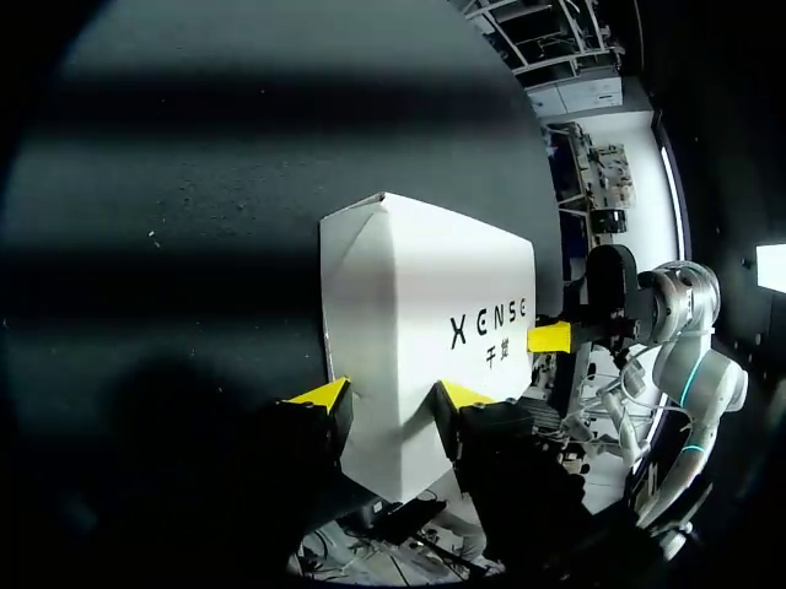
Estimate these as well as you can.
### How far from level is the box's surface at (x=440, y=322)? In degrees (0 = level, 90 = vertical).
2°

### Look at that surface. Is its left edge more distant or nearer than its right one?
nearer

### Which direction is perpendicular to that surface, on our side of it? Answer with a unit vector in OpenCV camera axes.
x=0.69, y=0.04, z=-0.72

